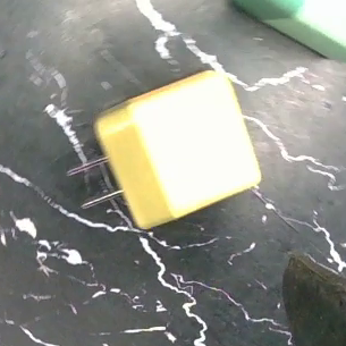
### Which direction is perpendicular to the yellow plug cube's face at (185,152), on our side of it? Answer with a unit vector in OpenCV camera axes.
x=0.10, y=0.26, z=-0.96

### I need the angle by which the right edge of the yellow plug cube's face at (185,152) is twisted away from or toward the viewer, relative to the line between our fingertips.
2 degrees away.

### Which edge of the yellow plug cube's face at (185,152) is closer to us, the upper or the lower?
Upper.

